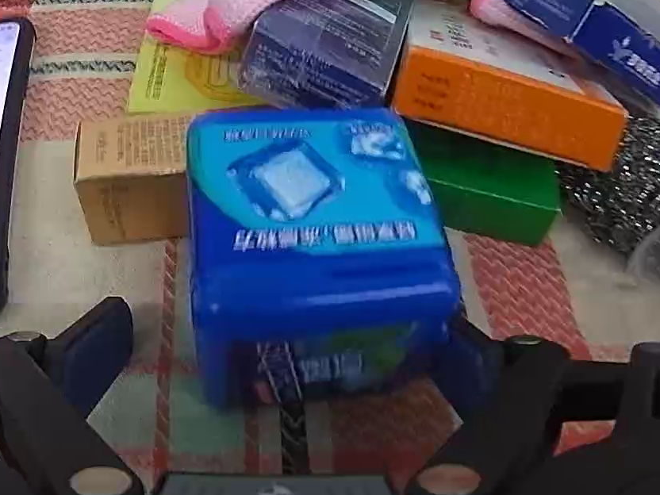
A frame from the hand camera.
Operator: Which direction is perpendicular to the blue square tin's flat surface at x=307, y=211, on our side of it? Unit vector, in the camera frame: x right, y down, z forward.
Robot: [0.14, -0.51, -0.85]
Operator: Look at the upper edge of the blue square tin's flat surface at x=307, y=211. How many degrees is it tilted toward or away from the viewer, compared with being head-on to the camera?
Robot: 34 degrees away.
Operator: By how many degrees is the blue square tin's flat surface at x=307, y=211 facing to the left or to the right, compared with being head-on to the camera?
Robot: 8 degrees right.
